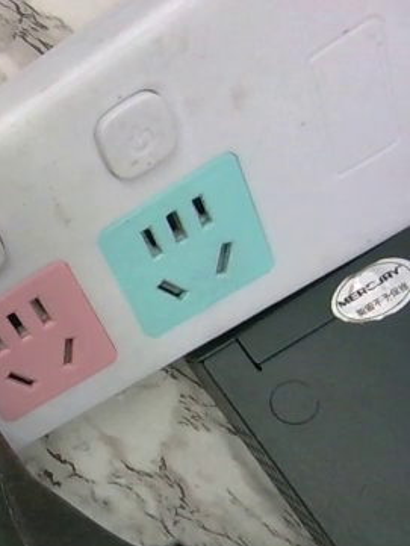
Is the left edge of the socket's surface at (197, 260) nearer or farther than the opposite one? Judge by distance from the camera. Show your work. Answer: Normal (right, down, forward): x=0.45, y=0.37, z=-0.81
Result: Nearer.
